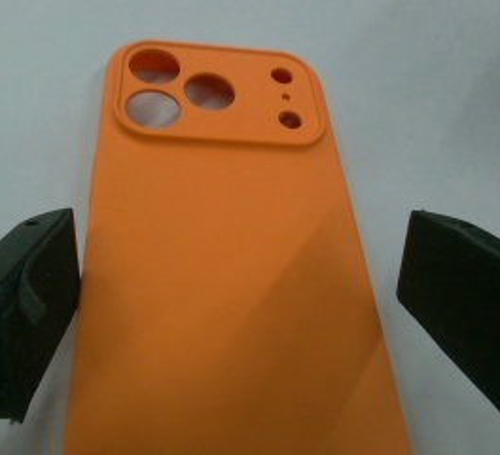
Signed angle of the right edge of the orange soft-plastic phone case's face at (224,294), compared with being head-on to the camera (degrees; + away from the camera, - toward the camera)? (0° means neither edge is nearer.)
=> 10
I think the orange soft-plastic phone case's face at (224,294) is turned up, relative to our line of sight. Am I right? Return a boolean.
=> true
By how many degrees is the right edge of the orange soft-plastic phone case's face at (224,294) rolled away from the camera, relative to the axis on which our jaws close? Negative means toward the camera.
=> 6
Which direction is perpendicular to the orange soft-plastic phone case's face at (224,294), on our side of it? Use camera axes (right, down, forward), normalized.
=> x=0.22, y=-0.46, z=-0.86
